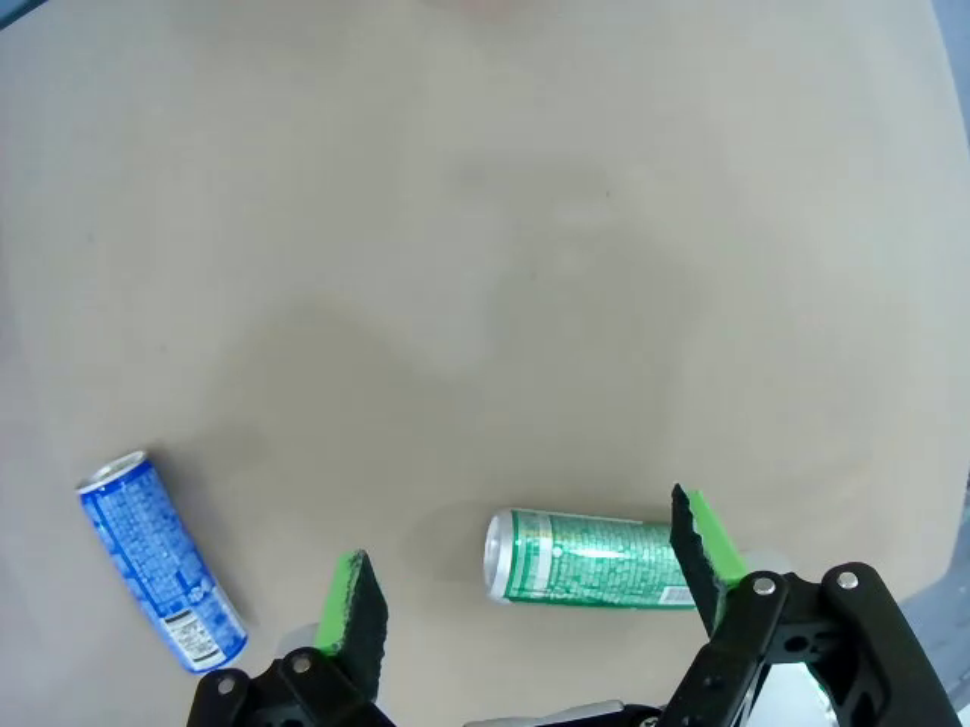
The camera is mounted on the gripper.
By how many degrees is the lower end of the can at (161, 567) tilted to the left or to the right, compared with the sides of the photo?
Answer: Right by 31°
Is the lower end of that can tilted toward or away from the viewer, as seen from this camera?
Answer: Away
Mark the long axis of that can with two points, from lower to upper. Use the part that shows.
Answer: (225, 665) and (106, 464)
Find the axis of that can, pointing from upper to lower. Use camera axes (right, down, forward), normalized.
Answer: x=0.31, y=0.92, z=0.22
